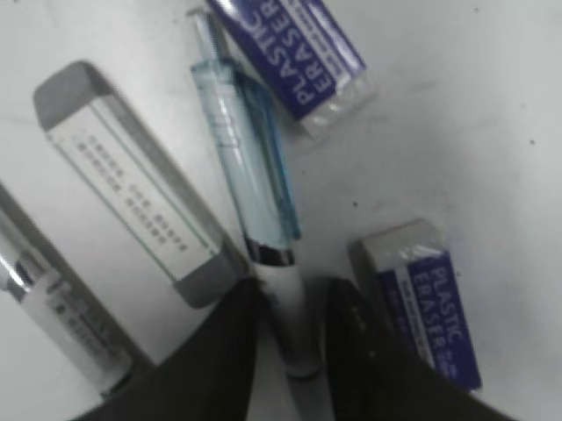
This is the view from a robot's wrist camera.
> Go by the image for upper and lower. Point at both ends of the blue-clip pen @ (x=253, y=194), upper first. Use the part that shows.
(x=198, y=8) and (x=307, y=376)
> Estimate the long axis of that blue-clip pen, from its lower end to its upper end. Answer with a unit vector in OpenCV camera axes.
(-0.26, -0.93, -0.25)
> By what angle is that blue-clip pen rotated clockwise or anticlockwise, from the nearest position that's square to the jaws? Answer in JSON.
{"direction": "anticlockwise", "degrees": 16}
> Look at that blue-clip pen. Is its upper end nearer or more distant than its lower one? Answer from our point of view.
Nearer.
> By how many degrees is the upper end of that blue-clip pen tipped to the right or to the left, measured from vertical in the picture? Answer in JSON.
{"direction": "left", "degrees": 16}
